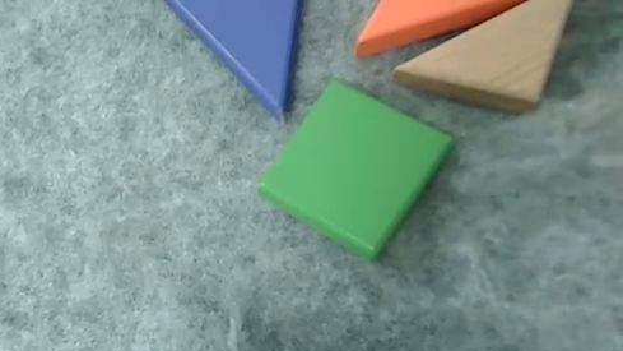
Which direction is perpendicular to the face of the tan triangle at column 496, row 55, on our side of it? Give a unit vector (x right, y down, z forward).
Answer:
x=-0.08, y=-0.36, z=-0.93
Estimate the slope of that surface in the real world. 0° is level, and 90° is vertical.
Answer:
2 degrees
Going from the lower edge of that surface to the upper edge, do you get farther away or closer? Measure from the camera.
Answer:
farther away
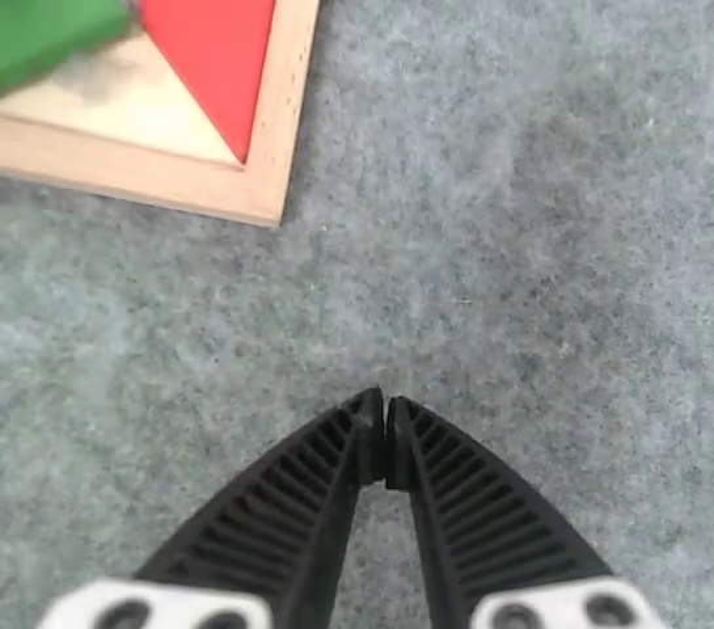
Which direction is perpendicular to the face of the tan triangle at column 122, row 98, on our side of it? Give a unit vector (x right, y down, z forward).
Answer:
x=0.14, y=-0.11, z=-0.98
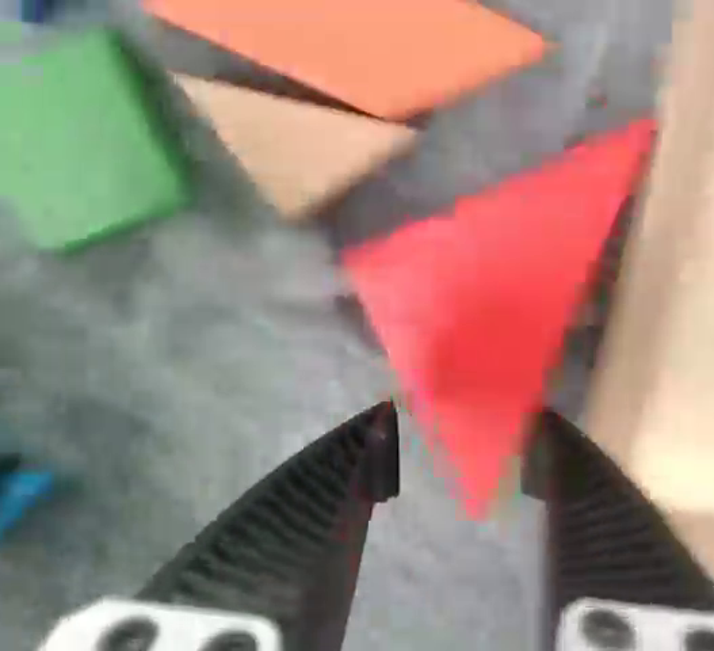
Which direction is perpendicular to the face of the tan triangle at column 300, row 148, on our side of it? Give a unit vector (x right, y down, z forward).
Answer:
x=-0.18, y=0.33, z=-0.93
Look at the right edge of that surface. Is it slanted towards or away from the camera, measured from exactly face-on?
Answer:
towards
